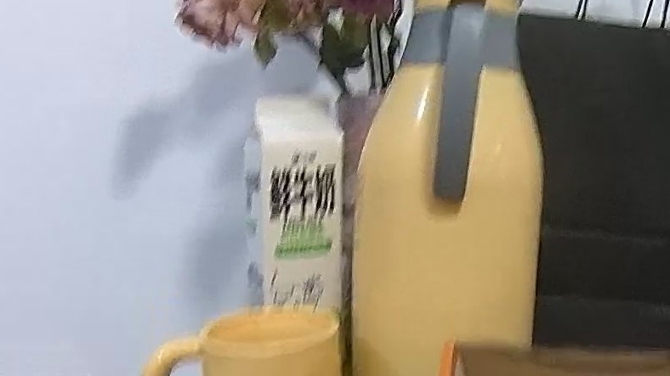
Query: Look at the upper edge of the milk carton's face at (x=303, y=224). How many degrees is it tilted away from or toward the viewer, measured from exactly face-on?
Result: 5 deg toward
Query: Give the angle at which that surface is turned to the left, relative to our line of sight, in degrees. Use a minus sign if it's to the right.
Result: -14
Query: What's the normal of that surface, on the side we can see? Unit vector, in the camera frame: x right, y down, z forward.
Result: [0.29, 0.04, -0.95]
